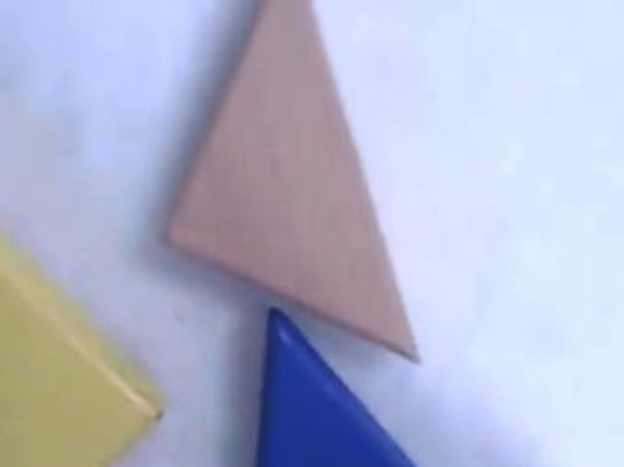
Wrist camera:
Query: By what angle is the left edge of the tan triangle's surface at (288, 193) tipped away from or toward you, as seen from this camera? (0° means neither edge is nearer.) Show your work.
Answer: Normal (right, down, forward): (0.06, 0.10, -0.99)
Result: toward me by 2 degrees
